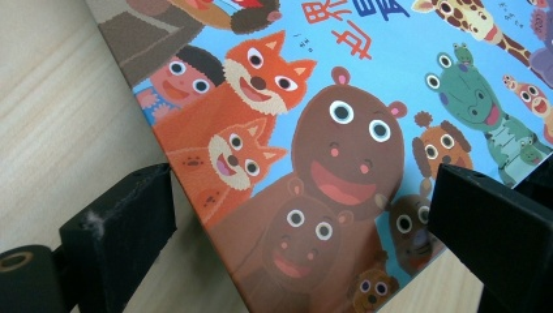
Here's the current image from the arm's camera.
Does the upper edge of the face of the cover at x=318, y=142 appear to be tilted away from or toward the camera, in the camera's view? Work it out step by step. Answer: Normal (right, down, forward): [0.28, -0.23, -0.93]
Result: away
